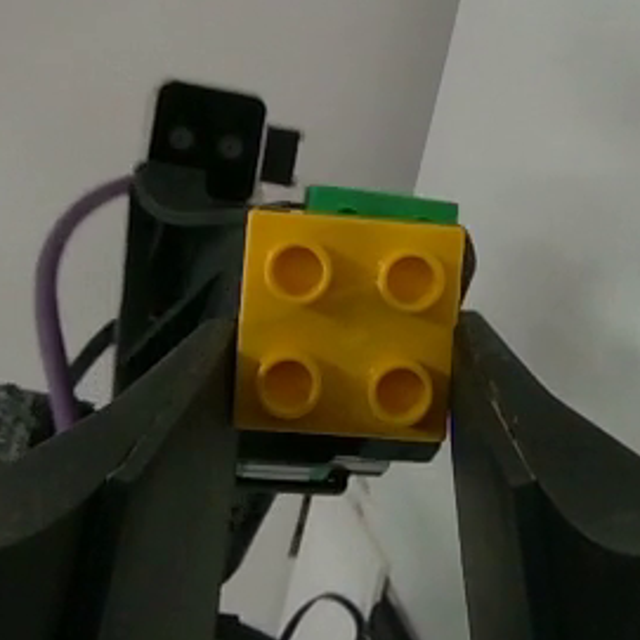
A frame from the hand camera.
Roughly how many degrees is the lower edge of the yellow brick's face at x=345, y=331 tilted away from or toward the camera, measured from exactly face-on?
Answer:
away from the camera by 6°
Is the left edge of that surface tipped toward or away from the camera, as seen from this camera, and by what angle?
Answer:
0°
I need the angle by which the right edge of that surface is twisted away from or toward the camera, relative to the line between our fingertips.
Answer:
away from the camera by 2°
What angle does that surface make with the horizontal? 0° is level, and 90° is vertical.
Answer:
76°
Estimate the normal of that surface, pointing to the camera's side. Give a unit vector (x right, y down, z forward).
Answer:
[-0.03, 0.09, -1.00]
